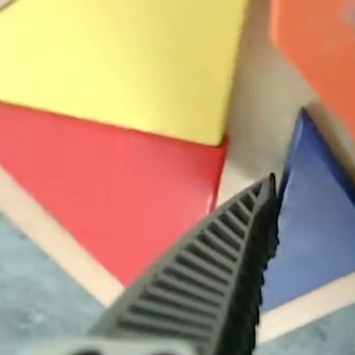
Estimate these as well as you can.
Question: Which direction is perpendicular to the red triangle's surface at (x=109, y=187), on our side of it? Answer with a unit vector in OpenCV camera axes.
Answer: x=-0.24, y=0.51, z=-0.83

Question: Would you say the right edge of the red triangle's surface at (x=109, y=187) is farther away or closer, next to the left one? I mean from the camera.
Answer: Closer.

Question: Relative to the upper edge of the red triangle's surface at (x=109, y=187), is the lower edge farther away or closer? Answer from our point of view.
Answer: Farther away.

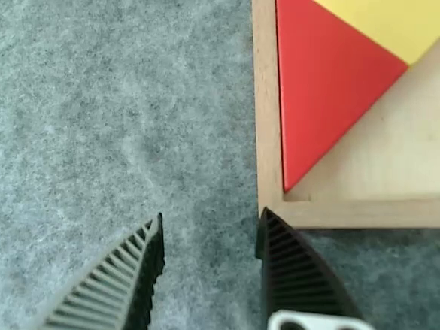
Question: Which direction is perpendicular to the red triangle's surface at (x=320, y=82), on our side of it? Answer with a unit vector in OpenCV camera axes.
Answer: x=-0.14, y=-0.23, z=-0.96

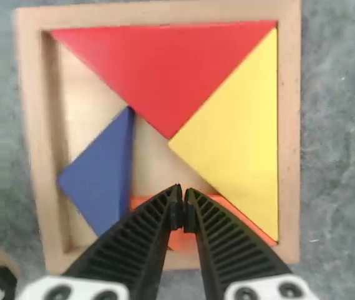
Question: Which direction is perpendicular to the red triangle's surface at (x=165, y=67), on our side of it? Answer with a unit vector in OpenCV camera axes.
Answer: x=-0.10, y=0.13, z=-0.99

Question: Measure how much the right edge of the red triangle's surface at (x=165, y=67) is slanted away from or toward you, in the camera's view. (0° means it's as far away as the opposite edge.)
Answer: Toward by 8°.

